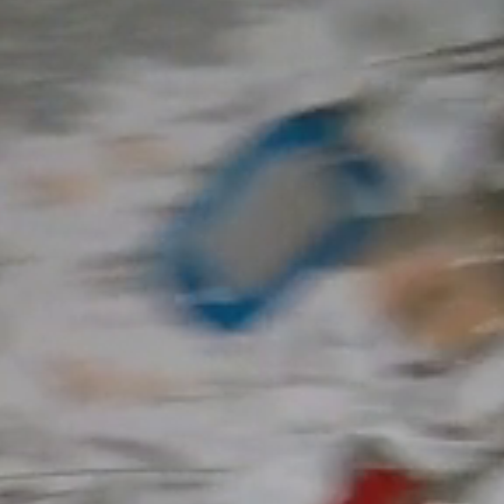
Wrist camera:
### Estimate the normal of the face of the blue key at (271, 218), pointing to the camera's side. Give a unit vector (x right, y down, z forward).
[0.36, -0.69, -0.62]

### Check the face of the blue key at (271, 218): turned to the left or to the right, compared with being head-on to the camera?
To the right.

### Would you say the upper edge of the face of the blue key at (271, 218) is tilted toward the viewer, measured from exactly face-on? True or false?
False.

